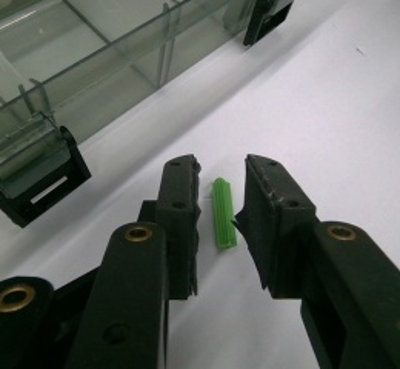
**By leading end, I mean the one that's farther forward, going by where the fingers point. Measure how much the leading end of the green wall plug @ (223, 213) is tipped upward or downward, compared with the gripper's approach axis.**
51 deg up.

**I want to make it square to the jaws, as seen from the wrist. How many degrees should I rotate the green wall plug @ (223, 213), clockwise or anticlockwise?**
Turn it 6 deg clockwise.

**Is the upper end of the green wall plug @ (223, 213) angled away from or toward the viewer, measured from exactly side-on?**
Away.

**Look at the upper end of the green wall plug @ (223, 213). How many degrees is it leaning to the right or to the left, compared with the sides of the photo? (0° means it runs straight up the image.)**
6 deg left.

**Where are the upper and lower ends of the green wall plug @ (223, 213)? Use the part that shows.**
(219, 177) and (227, 249)

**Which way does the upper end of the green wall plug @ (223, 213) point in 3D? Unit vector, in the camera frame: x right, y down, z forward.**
[-0.08, -0.92, 0.37]

